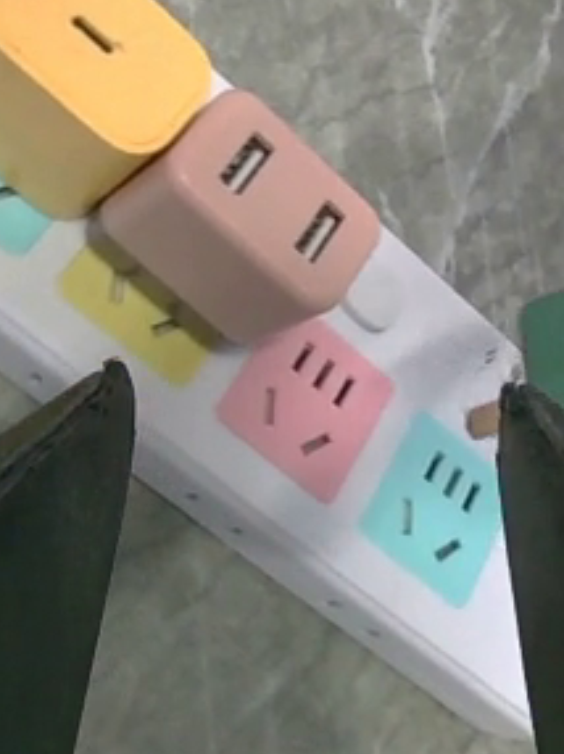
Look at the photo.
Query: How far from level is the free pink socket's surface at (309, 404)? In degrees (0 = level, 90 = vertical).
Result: 0°
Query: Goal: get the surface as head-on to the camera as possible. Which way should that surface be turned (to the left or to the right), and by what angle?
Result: turn it to the left by 30°
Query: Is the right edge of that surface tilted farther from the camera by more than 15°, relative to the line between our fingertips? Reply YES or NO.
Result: YES
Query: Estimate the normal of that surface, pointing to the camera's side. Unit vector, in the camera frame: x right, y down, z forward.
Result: [0.47, -0.14, -0.87]
